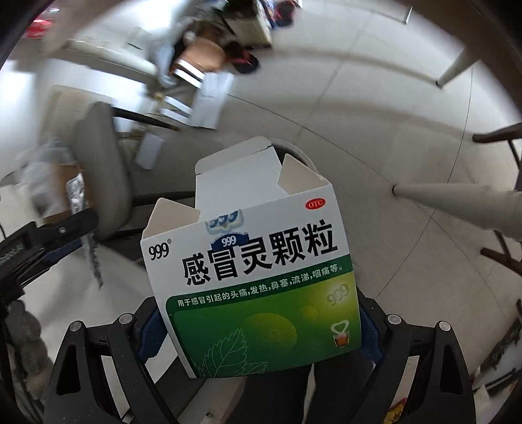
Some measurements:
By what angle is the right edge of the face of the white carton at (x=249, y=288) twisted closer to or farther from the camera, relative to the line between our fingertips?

5° closer to the camera

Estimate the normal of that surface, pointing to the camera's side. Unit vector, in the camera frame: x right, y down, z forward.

x=-0.07, y=-0.07, z=-1.00

